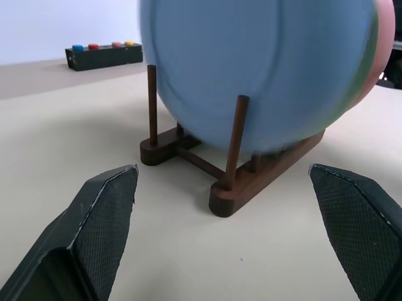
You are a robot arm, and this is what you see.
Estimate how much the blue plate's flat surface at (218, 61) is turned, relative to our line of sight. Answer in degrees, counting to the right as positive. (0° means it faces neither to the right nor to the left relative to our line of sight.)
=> -39
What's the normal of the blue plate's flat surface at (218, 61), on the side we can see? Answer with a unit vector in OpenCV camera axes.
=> (-0.67, 0.35, -0.65)
